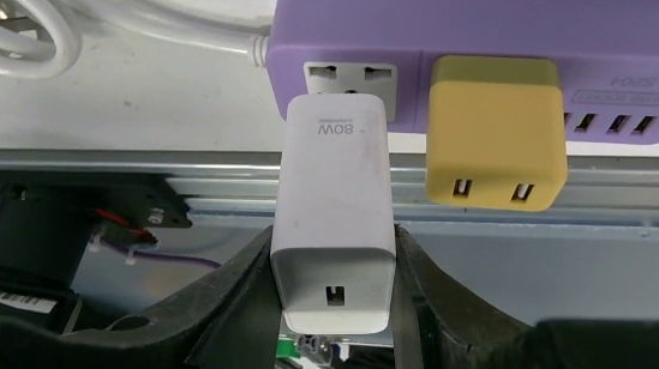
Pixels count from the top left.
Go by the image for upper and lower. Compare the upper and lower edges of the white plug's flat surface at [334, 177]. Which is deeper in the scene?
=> the upper edge
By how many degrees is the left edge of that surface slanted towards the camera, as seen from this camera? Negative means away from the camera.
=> -2
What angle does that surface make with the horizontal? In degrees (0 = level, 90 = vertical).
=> 85 degrees
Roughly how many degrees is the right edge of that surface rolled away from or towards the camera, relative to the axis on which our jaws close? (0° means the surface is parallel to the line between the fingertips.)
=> away from the camera by 1 degree
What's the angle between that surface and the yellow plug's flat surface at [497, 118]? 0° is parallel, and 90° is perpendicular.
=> 8 degrees
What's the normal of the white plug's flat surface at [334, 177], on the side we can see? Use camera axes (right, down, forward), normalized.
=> (-0.04, -0.57, -0.82)
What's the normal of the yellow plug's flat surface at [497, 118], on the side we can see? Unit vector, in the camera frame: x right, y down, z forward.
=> (-0.12, -0.46, -0.88)
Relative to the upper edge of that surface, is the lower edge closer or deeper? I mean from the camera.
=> closer
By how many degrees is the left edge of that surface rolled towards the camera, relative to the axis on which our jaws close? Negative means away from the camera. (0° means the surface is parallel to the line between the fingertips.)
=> -4
